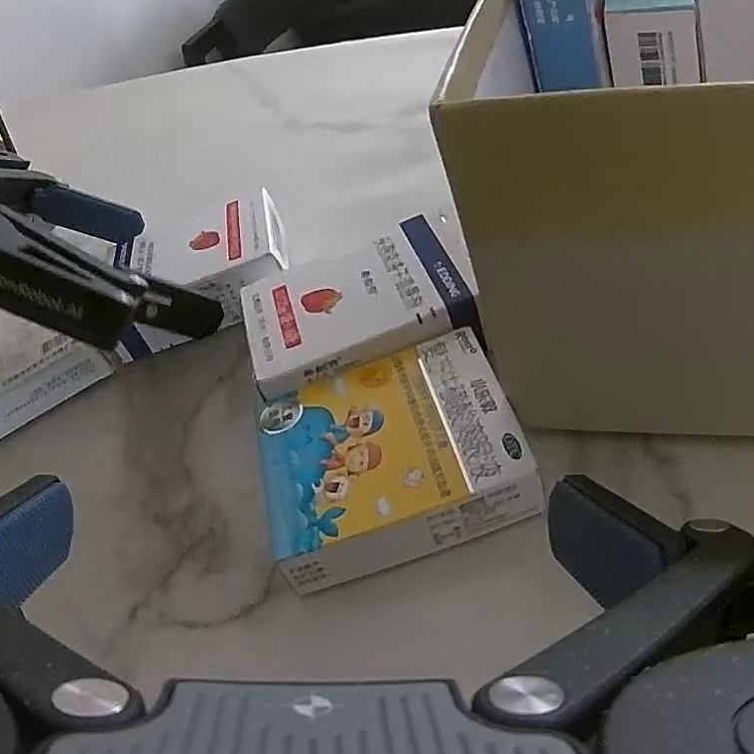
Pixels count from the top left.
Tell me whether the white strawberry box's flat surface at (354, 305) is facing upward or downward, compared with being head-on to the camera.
Upward.
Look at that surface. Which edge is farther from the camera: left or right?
The left edge.
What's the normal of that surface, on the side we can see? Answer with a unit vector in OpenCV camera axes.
[-0.28, -0.66, -0.70]
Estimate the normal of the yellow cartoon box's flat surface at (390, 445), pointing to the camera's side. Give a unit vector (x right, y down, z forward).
[-0.27, -0.67, -0.69]
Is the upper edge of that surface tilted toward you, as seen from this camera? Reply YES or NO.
NO
